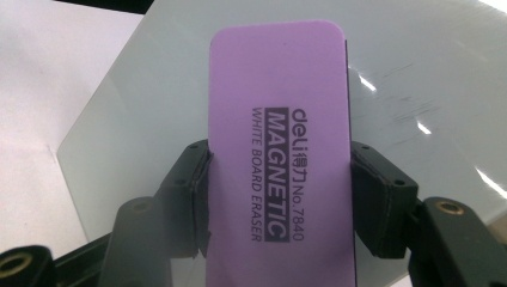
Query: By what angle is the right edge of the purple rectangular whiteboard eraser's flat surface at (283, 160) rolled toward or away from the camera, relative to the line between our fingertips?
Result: toward by 10°
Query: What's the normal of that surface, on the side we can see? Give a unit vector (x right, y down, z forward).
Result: [-0.16, -0.06, -0.99]
